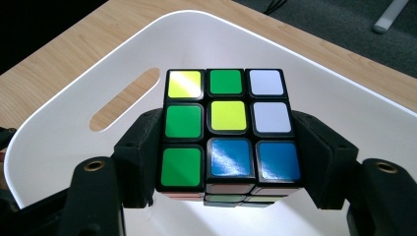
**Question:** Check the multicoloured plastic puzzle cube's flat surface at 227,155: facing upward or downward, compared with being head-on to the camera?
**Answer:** upward

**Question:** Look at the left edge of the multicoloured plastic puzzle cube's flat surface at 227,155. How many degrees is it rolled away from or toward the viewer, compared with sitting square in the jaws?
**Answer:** 2 degrees away from the viewer

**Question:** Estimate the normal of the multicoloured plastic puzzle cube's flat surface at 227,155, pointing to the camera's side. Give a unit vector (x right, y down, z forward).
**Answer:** x=-0.02, y=-0.46, z=-0.89

